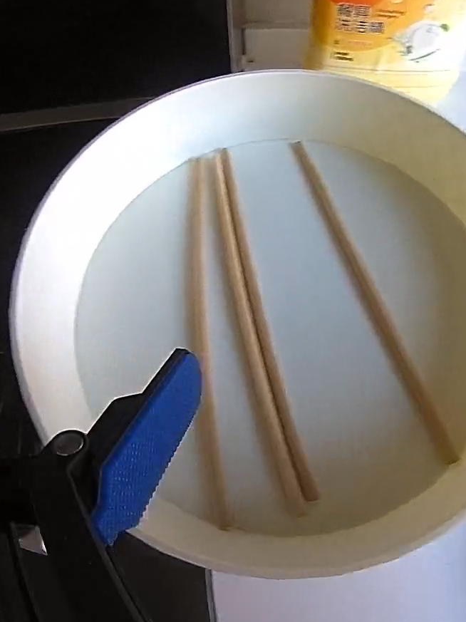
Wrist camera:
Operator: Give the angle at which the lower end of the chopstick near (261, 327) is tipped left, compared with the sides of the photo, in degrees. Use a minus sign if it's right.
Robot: -14
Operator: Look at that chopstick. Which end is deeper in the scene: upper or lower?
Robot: upper
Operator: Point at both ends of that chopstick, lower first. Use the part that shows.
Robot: (313, 501) and (224, 149)
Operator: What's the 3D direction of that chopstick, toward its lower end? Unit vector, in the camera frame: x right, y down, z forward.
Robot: (0.18, 0.90, -0.41)
